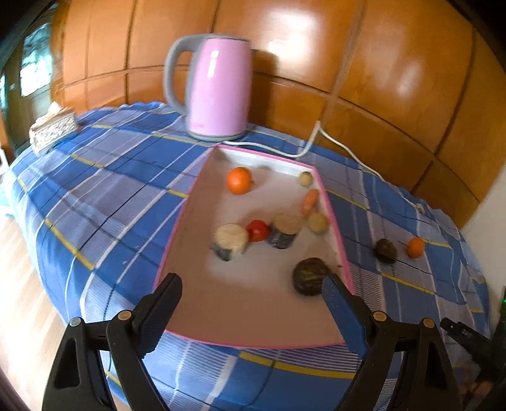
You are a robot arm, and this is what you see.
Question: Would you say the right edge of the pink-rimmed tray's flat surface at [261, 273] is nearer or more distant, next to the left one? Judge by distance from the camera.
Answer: more distant

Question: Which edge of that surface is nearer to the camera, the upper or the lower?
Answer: lower

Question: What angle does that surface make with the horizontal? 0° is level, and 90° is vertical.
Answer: 2 deg

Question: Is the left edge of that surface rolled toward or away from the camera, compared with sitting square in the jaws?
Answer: toward

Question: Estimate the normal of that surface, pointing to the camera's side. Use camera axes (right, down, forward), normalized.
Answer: (0.21, -0.72, -0.66)

